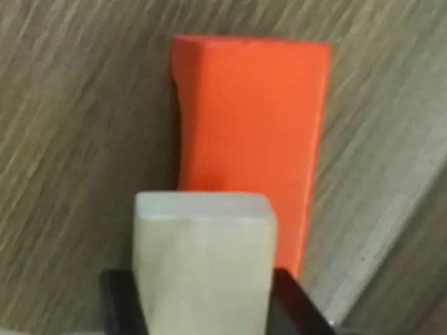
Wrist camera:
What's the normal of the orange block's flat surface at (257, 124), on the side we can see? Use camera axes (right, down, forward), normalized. [0.23, 0.18, -0.96]
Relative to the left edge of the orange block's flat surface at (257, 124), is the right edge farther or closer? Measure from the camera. Farther.
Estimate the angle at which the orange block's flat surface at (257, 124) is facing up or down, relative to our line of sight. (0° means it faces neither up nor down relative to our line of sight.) Down by 8°.
